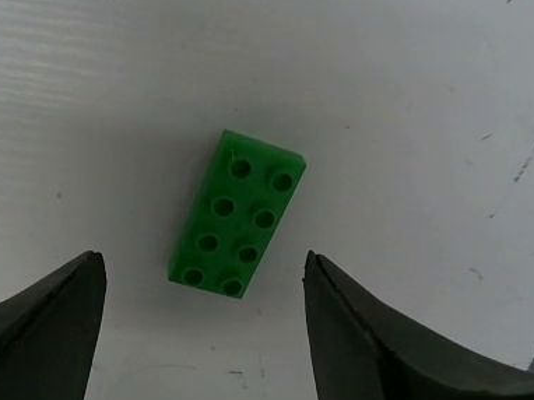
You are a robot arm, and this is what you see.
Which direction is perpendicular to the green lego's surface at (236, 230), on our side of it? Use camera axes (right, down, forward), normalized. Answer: (0.16, 0.46, -0.87)
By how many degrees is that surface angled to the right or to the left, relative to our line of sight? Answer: 8 deg to the right
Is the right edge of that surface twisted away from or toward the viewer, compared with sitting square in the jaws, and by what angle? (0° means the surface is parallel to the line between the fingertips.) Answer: 6 deg away from the viewer
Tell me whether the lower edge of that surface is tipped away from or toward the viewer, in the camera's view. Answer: away from the viewer
